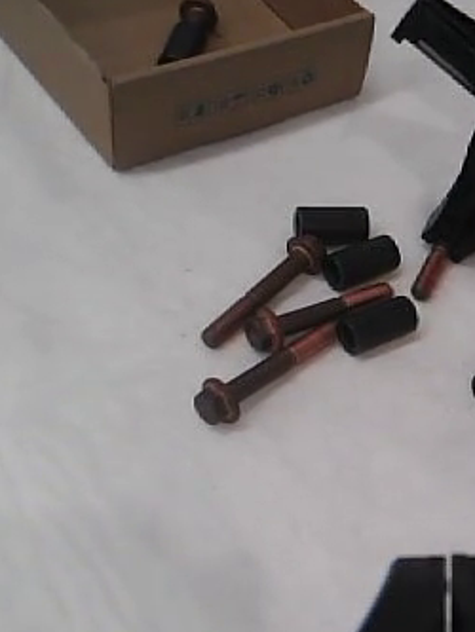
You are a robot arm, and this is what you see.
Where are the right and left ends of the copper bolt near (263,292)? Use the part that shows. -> (320,242) and (205,344)
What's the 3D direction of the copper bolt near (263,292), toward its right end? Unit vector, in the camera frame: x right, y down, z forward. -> (0.65, -0.59, 0.47)
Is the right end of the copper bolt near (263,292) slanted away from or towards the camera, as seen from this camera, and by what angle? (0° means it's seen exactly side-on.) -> 30 deg away from the camera.
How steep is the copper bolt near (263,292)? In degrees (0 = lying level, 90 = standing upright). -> 2 deg.
